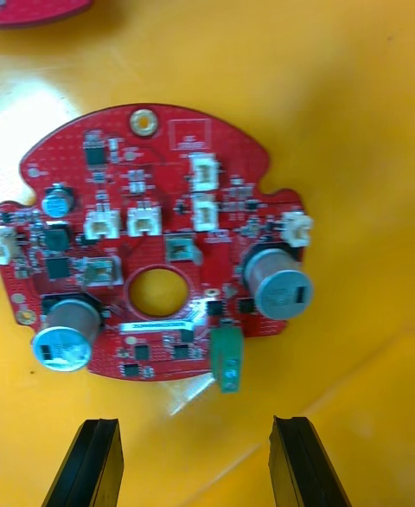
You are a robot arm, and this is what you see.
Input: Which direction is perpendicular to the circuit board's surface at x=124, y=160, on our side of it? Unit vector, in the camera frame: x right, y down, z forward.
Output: (0.12, 0.41, -0.90)
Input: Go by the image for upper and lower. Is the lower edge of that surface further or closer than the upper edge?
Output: further
